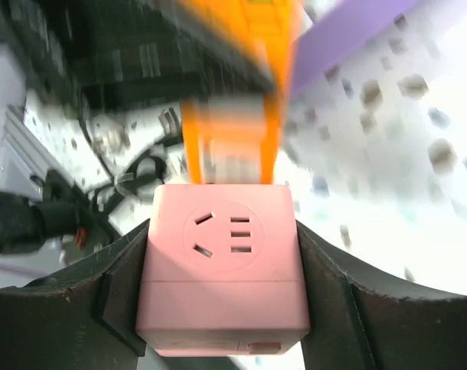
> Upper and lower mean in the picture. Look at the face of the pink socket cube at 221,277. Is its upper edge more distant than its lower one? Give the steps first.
Normal (right, down, forward): x=0.05, y=-0.58, z=-0.81
Result: yep
